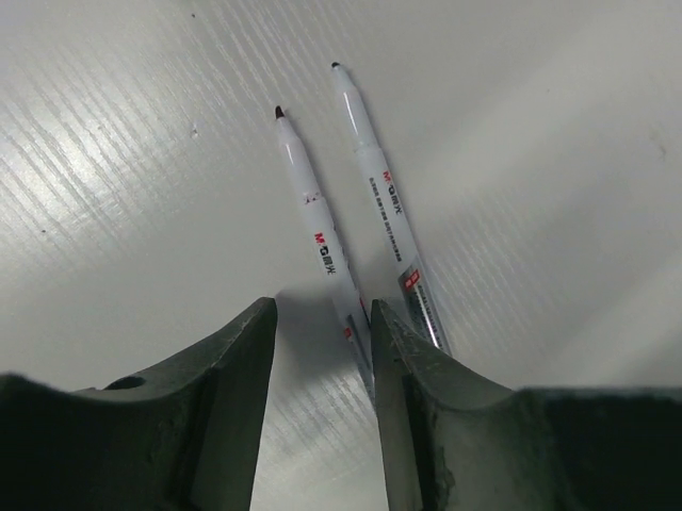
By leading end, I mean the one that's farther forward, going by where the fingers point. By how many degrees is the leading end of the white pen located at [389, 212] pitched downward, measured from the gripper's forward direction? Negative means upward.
-50
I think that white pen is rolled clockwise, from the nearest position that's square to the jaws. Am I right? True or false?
False
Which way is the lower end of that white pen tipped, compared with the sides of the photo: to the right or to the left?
Right
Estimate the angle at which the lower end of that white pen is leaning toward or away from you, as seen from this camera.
5° away
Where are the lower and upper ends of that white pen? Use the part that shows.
[439, 357] and [336, 61]
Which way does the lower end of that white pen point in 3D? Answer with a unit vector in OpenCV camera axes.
[0.34, 0.93, 0.14]
